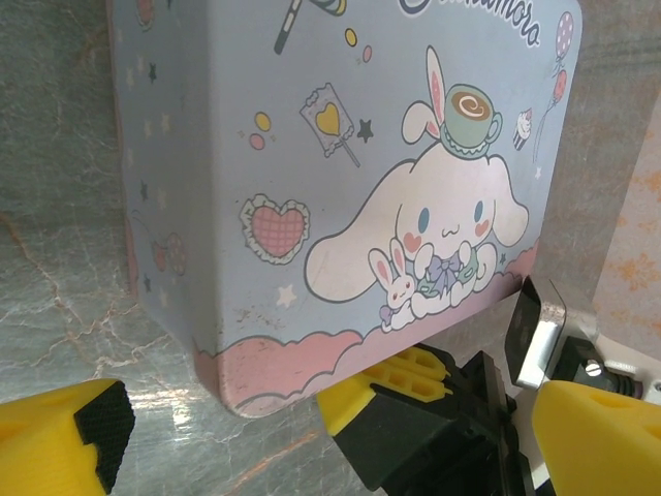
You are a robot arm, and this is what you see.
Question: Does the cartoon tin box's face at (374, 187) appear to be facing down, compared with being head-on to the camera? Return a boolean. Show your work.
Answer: Normal (right, down, forward): (0.64, 0.23, -0.73)
Result: True

